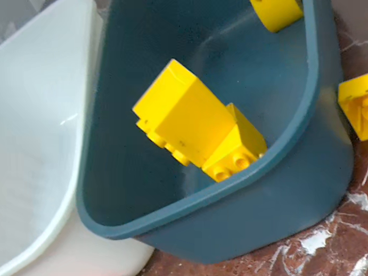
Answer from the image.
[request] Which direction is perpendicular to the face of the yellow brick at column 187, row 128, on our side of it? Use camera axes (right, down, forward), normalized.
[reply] x=0.22, y=0.28, z=-0.93
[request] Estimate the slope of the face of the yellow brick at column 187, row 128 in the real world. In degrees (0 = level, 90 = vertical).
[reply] 83°
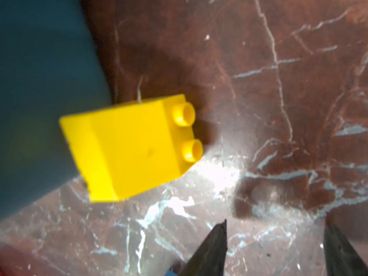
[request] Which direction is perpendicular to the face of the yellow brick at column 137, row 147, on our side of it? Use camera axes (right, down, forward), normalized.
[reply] x=0.15, y=0.15, z=-0.98
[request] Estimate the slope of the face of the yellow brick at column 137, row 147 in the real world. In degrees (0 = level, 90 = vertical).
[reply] 43°
